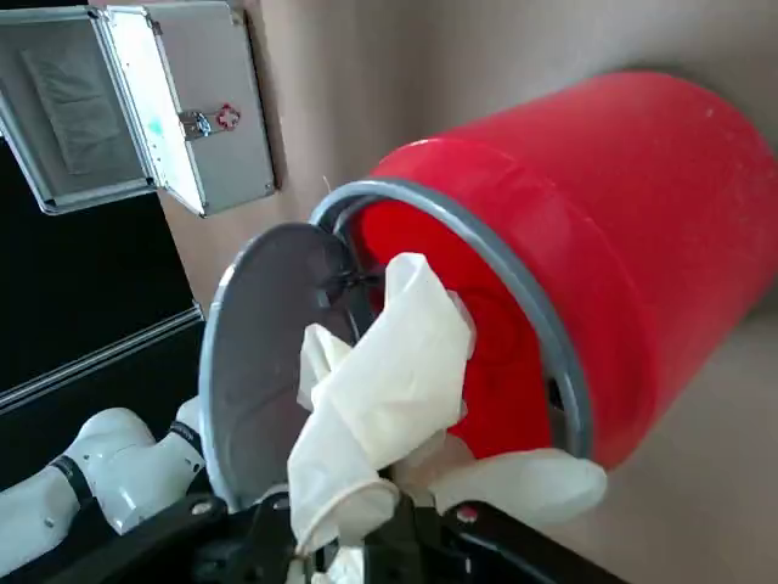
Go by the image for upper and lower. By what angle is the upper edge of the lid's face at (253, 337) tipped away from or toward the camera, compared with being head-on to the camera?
0°
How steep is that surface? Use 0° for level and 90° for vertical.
55°
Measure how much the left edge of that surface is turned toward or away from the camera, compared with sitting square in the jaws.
toward by 74°
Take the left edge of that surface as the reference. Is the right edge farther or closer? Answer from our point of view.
farther
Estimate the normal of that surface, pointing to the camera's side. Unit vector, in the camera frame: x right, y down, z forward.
[0.96, -0.04, -0.28]
